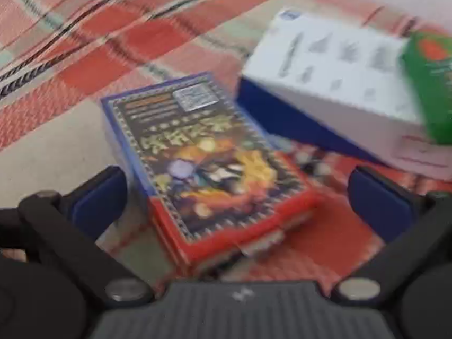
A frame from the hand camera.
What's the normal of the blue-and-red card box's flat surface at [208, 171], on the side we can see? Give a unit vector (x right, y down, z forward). (0.08, -0.64, -0.76)
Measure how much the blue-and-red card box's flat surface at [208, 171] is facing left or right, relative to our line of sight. 4° right
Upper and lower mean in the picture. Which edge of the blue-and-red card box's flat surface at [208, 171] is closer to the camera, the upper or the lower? lower
